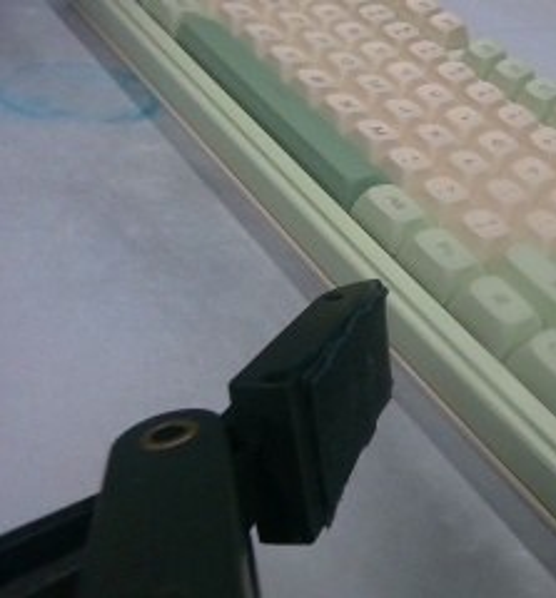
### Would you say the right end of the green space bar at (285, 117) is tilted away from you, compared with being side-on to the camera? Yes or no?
no

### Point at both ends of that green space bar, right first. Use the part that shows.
(369, 197) and (184, 20)

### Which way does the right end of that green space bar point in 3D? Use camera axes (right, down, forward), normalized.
x=0.49, y=0.63, z=-0.60

